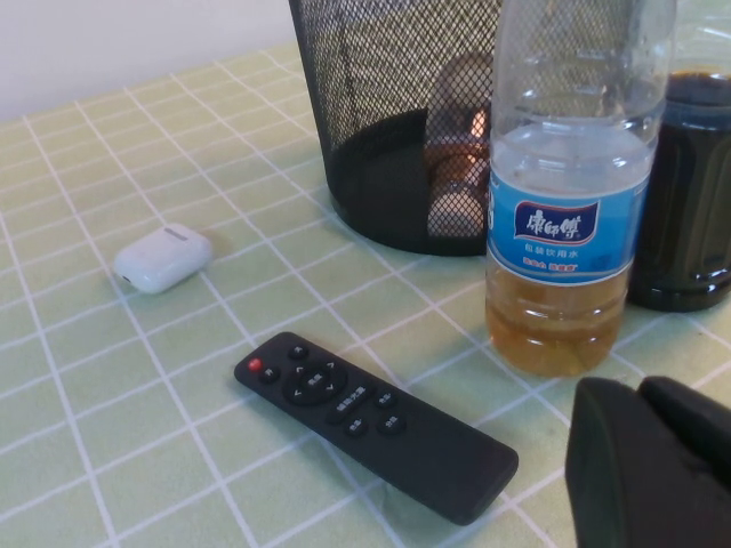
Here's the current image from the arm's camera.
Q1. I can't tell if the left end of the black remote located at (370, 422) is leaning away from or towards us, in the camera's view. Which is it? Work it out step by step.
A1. Ends: left (247, 347); right (500, 502)
Axis, right to left (right, down, forward): (-0.72, -0.31, 0.62)
Result: Away

